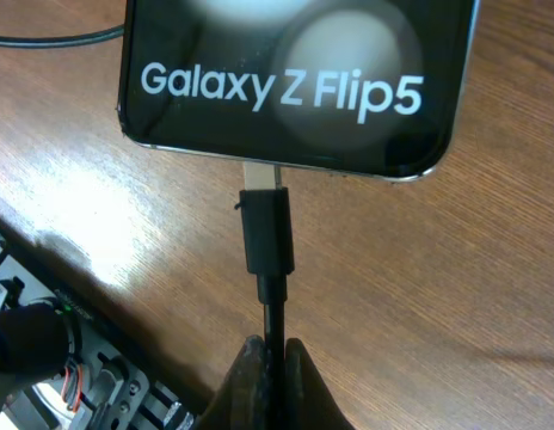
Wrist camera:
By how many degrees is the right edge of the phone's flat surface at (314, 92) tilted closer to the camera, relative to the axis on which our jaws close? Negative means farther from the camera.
15

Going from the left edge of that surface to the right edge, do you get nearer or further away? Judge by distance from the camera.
nearer

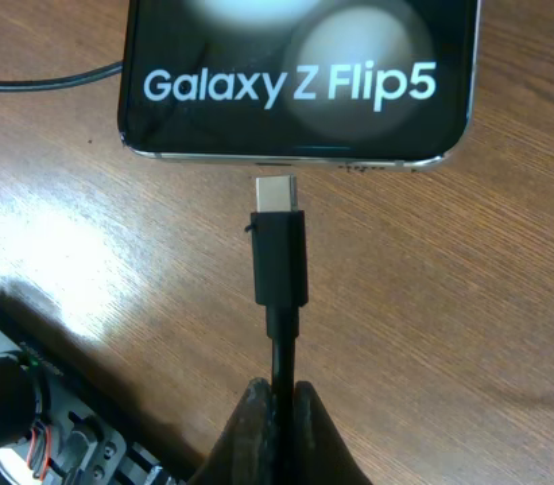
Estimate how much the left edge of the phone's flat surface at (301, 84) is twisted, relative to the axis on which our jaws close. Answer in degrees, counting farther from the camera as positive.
9

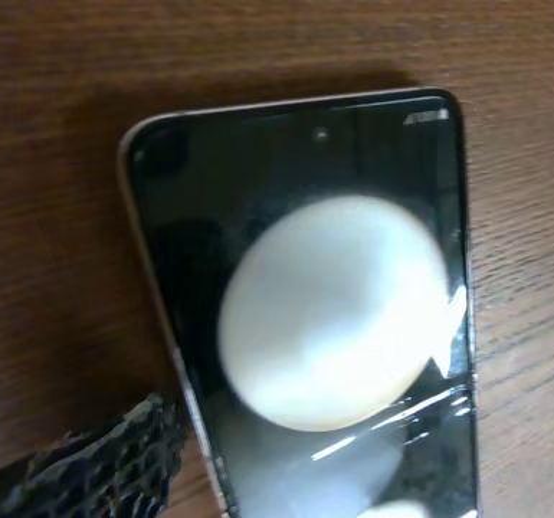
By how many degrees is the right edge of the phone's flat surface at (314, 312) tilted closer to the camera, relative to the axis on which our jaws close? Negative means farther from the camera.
-31

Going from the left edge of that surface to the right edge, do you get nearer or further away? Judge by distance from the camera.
further away

